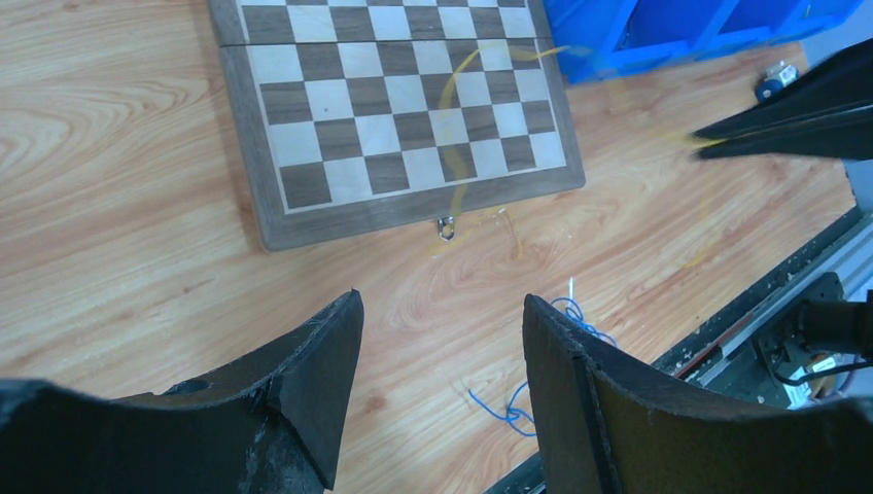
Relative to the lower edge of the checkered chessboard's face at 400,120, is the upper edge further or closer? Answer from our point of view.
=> Further
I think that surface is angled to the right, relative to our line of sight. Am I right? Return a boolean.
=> True
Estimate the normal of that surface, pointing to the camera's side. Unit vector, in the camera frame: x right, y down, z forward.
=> x=0.39, y=-0.09, z=-0.92
